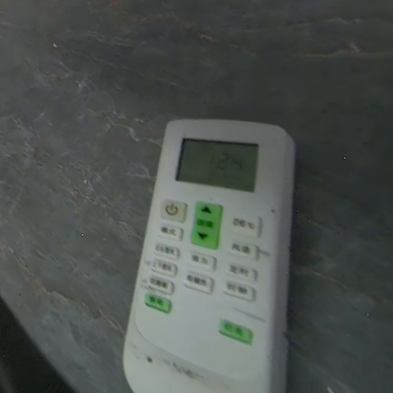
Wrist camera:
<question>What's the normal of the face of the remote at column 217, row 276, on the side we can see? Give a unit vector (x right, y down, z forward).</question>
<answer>(-0.31, -0.46, -0.83)</answer>
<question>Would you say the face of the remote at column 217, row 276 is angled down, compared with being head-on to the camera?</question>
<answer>No.</answer>
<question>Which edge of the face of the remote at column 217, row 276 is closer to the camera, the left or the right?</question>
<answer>Right.</answer>
